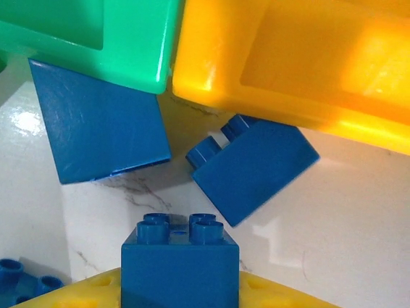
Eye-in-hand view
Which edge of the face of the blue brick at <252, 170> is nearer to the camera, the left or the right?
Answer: left
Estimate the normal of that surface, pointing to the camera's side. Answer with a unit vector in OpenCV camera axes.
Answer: [0.08, -0.05, -1.00]
